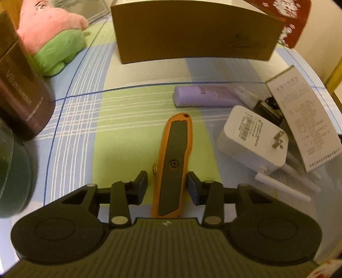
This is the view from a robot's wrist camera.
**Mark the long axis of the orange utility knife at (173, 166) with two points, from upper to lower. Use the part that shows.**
(181, 112) and (163, 219)

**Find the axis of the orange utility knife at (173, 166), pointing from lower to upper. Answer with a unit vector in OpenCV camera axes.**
(0.15, -0.79, 0.59)

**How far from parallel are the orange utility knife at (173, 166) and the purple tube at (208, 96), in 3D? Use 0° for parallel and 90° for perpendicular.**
70 deg

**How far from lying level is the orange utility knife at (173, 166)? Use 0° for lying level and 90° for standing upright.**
9 deg

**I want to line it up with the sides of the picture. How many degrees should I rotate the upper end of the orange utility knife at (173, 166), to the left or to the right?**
Turn it 9 deg to the left

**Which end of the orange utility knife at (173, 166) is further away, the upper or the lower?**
The upper end

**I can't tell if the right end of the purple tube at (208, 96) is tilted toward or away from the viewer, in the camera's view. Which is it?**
Away from the viewer

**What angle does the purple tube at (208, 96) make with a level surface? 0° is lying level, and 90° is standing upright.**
9 deg

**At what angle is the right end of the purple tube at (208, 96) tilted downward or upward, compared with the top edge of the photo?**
3 deg downward

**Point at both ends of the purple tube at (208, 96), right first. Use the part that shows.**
(243, 98) and (172, 95)

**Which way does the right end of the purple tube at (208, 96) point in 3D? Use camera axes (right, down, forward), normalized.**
(0.97, -0.06, 0.25)

